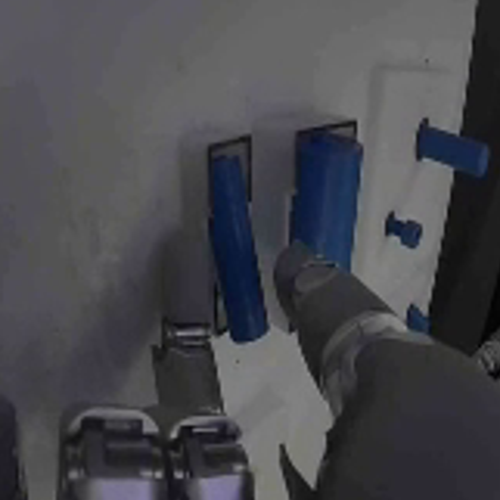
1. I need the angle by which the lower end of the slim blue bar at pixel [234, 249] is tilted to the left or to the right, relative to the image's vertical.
8° right
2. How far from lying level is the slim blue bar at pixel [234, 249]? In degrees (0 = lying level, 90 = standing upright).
12°
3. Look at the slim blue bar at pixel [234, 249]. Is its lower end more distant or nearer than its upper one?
more distant
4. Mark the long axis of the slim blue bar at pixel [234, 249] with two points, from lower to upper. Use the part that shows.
[248, 342] and [220, 155]
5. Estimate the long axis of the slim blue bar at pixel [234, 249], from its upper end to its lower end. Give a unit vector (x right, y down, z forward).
(0.17, 0.96, 0.22)
